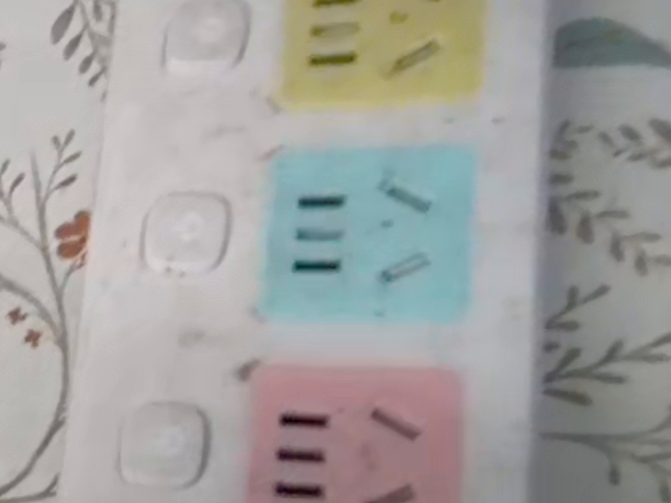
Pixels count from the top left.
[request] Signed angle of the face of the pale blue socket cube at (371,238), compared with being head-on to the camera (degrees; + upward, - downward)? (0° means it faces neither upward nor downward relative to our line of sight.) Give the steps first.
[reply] Normal (right, down, forward): (0.09, -0.46, -0.88)
Result: 28
